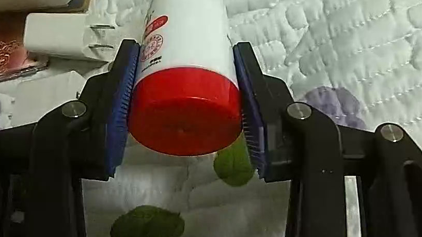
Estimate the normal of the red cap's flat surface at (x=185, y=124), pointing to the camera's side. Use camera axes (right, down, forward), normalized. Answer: (0.03, 0.80, -0.60)
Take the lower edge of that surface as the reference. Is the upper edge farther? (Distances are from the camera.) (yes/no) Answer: No
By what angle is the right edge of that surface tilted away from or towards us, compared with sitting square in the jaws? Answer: Towards by 1 deg
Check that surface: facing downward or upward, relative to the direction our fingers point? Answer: Down
